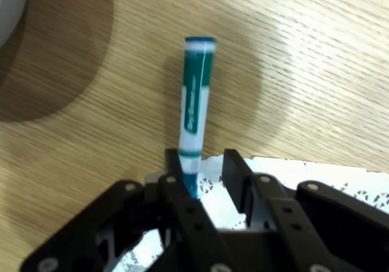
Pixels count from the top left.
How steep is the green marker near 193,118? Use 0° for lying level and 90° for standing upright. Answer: 3°
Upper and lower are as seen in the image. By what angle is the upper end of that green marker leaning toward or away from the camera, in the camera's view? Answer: Toward the camera by 14°
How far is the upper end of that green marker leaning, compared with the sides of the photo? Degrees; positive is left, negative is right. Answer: -4
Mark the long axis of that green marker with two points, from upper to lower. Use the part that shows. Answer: 199,36 and 187,196
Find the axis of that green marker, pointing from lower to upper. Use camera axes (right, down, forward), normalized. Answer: [0.07, -0.96, -0.28]
